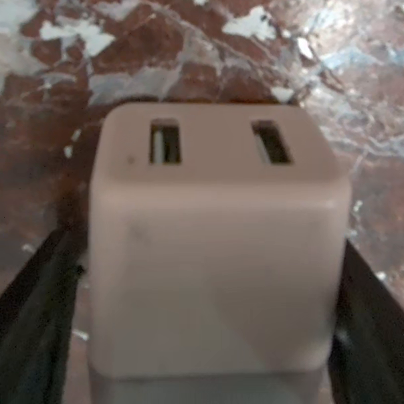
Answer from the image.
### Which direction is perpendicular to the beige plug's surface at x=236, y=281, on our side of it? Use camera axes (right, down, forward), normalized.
x=0.10, y=0.55, z=-0.83

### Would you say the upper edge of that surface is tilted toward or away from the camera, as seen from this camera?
toward

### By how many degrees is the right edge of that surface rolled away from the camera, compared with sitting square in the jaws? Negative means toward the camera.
5

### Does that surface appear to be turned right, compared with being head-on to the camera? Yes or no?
yes

